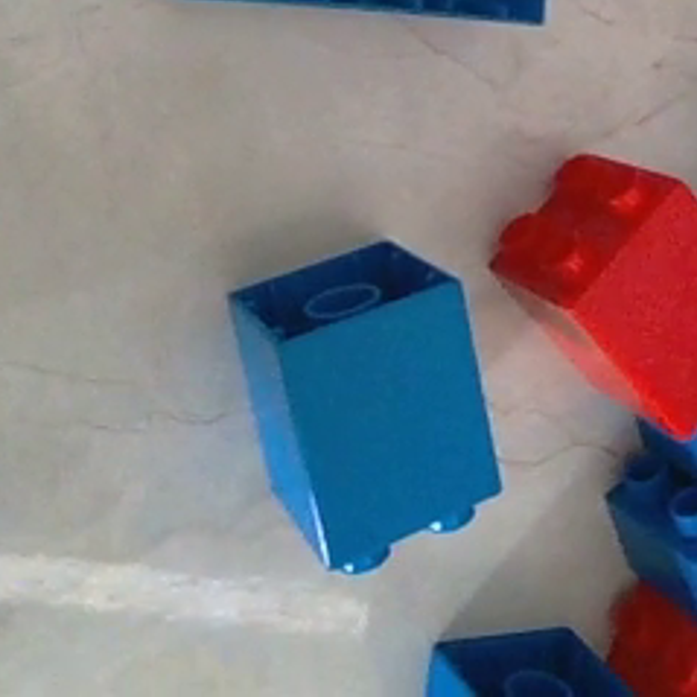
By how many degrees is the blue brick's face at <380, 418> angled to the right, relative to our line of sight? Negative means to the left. 21
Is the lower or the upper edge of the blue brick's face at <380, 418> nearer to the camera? upper
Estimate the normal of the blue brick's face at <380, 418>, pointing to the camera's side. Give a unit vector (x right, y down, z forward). [0.32, 0.27, -0.91]
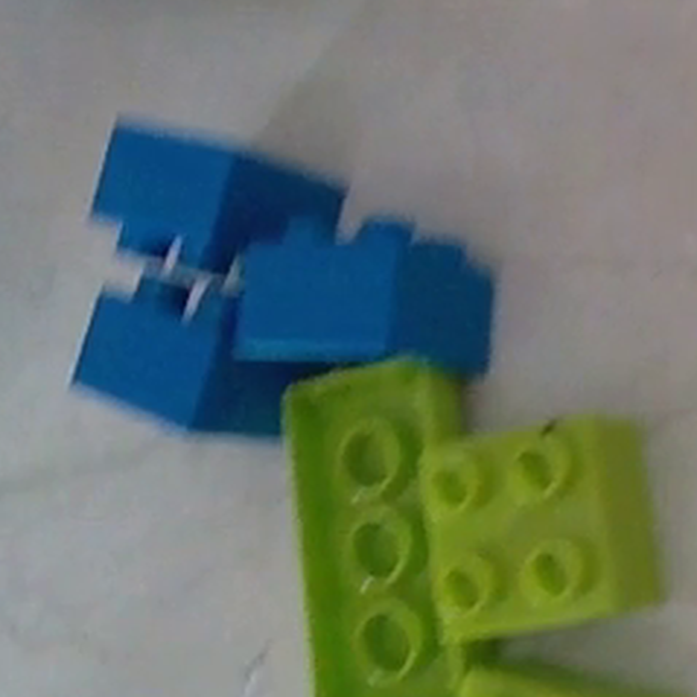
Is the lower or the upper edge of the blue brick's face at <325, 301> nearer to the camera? lower
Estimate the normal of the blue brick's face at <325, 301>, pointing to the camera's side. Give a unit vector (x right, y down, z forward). [-0.60, -0.14, -0.78]
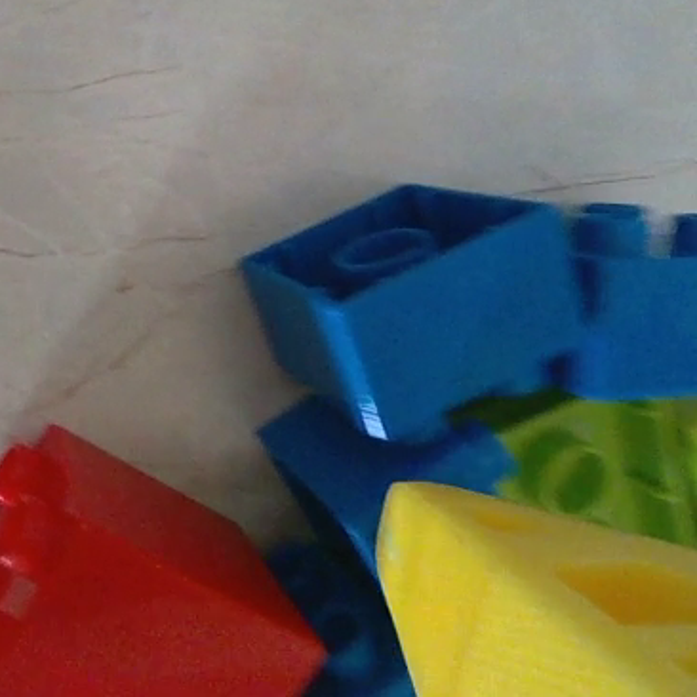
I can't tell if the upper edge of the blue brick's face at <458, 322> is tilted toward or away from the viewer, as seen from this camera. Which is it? toward
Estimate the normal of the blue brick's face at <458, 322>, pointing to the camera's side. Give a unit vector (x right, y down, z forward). [0.46, 0.31, -0.83]
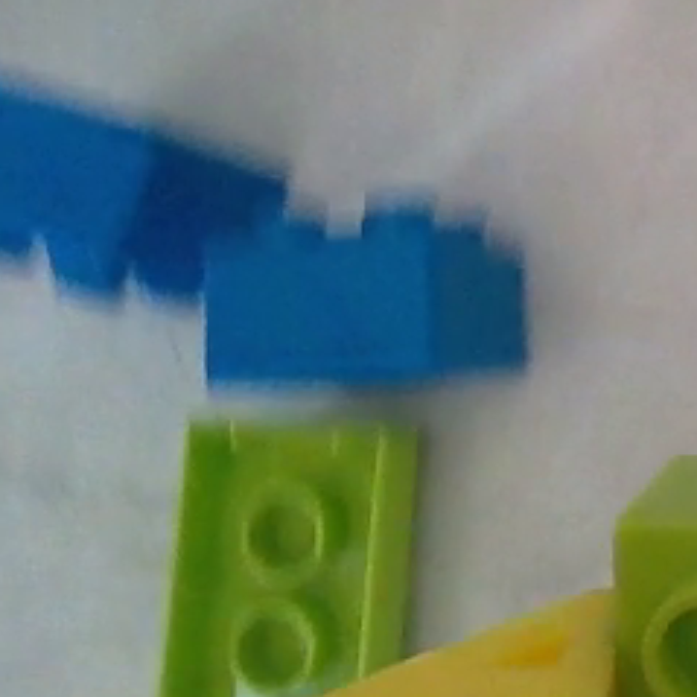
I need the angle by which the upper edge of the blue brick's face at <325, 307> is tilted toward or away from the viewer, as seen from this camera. away by 6 degrees
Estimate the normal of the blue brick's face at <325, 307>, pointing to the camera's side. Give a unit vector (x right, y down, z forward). [-0.49, -0.05, -0.87]
